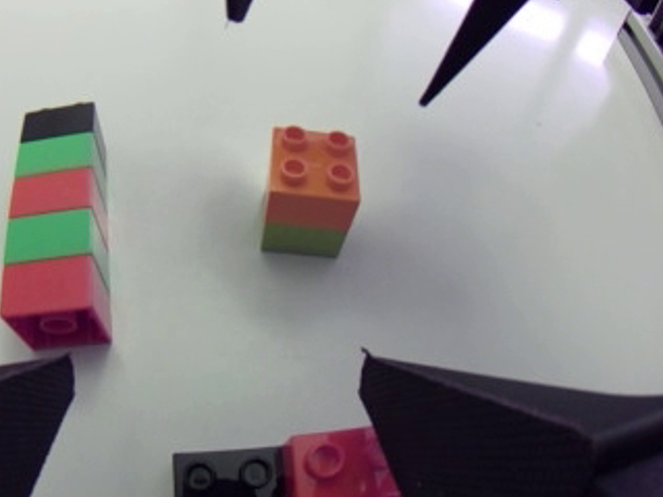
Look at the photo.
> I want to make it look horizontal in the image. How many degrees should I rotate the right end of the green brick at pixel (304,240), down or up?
turn it 6 degrees up
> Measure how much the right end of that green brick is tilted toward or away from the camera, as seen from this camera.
7 degrees away
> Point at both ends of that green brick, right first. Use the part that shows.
(345,244) and (262,236)
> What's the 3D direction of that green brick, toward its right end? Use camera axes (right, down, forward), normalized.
[0.98, 0.10, 0.18]
